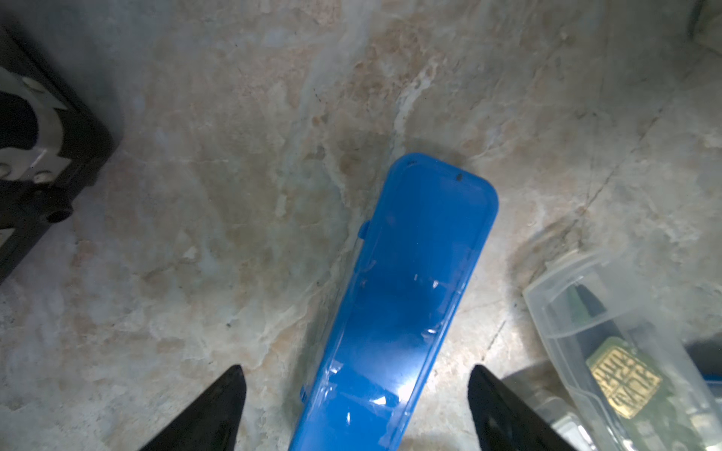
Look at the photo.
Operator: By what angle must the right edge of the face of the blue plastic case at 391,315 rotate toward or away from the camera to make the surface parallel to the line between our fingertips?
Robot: Turn it away from the camera by 2°.
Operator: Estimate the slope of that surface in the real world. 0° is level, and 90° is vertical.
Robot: 0°.
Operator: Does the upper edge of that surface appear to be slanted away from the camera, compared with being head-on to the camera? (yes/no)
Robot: No.
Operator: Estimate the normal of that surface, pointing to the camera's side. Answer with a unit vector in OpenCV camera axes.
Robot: (-0.02, 0.12, -0.99)
